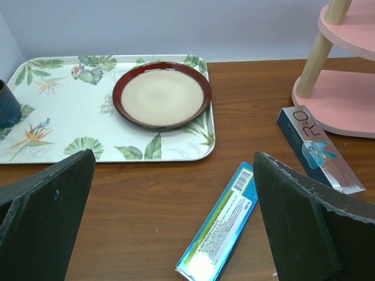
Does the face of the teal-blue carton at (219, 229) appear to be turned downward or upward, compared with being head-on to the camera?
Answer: up
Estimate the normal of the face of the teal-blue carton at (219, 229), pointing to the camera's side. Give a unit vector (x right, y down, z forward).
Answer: [0.01, -0.60, -0.80]
